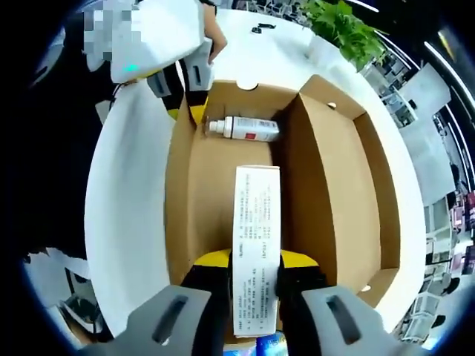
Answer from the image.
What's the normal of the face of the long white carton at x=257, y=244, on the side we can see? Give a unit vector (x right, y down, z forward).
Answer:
[-0.06, -0.32, -0.94]
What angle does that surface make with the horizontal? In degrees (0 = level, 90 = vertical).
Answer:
12 degrees
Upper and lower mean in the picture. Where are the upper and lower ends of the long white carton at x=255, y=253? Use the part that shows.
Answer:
x=257, y=166 and x=252, y=338
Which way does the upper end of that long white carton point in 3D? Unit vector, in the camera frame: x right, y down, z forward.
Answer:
[0.05, -0.95, 0.32]
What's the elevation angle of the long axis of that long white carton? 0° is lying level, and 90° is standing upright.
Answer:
1 degree
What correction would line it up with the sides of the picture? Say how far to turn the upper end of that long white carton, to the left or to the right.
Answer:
Turn it 2 degrees left
